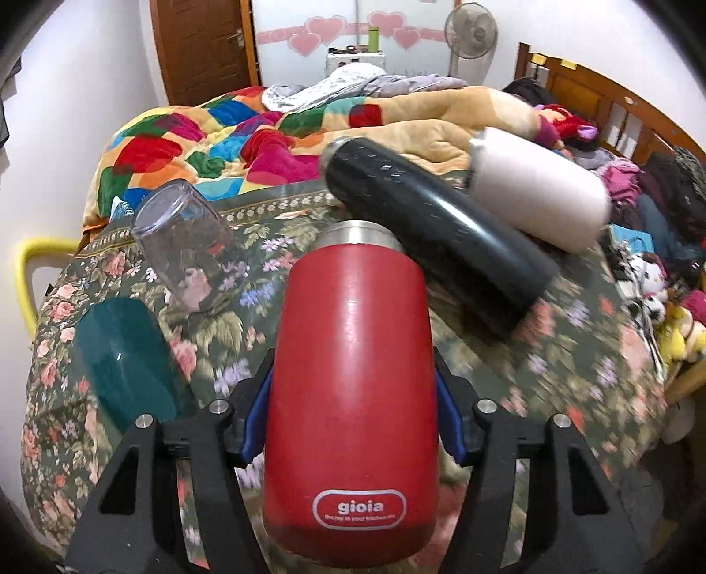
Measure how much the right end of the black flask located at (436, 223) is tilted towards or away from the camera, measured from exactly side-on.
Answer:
28 degrees towards the camera
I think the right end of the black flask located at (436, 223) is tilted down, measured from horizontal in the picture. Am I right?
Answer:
Yes
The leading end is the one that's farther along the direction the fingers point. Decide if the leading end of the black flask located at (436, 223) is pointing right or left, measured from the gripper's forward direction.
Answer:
Left
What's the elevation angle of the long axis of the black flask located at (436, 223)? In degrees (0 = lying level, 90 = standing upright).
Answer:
2 degrees
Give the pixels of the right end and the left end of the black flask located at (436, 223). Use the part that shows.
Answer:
(533, 309) and (329, 150)
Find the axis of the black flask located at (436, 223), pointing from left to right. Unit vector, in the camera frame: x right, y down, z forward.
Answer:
[0.61, 0.66, -0.44]
